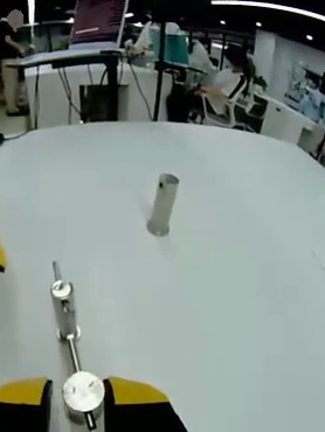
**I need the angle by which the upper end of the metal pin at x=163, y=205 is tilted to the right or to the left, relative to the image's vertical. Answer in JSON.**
{"direction": "right", "degrees": 13}

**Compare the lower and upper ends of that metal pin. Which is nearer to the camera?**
upper

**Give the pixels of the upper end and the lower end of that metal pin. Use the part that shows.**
x=170, y=174 and x=155, y=235

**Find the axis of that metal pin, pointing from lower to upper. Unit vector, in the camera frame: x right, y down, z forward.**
[0.21, -0.78, -0.59]

